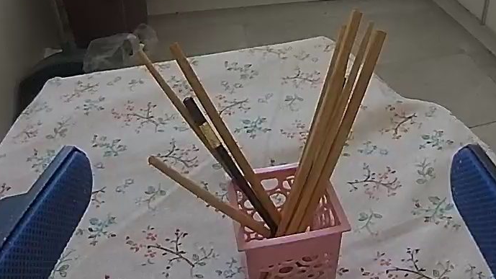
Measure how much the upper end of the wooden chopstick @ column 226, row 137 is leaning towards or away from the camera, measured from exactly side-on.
9° towards.
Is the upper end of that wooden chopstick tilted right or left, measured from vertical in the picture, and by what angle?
31° left.
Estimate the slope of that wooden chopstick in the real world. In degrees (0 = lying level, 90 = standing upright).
50°.
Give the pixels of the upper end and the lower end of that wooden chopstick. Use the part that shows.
column 172, row 44 and column 283, row 228
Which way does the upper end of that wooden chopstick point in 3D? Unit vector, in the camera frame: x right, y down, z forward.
x=-0.50, y=-0.85, z=-0.17
